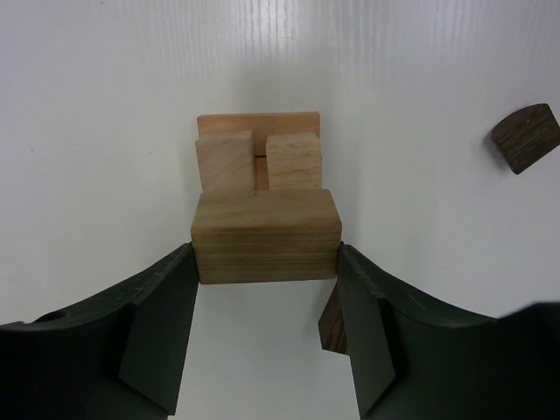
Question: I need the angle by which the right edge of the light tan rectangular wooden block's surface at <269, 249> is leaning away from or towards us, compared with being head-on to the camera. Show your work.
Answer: Normal (right, down, forward): [0.05, 0.47, -0.88]
Result: 2° away

